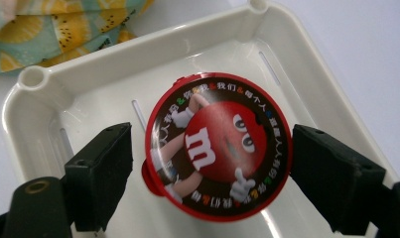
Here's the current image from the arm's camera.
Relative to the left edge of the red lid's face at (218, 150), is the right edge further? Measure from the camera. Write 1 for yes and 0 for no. 1
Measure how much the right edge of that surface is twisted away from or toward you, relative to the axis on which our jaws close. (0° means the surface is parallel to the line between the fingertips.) 5 degrees away from me
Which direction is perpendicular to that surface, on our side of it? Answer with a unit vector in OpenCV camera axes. [0.14, -0.22, -0.97]
